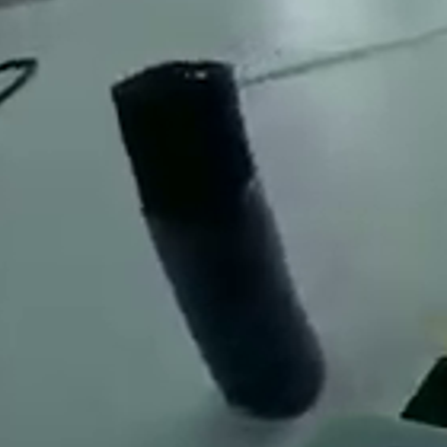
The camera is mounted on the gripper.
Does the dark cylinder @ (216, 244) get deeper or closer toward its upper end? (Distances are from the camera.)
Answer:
Closer
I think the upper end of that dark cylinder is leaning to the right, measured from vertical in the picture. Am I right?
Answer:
No
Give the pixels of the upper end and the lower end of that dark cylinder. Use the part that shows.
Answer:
(168, 62) and (290, 417)
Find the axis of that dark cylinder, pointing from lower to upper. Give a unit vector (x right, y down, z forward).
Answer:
x=-0.26, y=-0.88, z=-0.41
